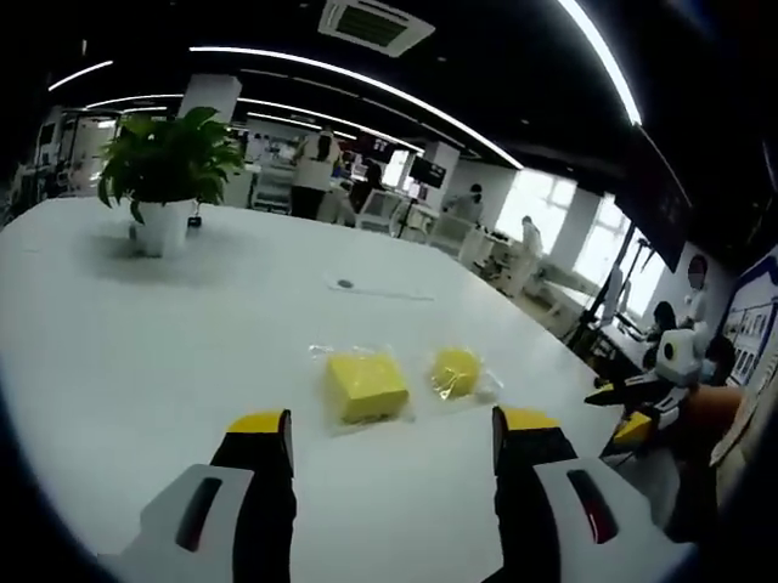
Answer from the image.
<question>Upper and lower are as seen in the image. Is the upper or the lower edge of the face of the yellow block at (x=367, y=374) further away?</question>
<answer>Upper</answer>
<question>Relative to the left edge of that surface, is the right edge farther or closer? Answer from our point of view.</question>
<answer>Farther</answer>
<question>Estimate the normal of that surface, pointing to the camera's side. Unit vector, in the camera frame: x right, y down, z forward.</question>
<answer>(0.29, -0.88, -0.38)</answer>
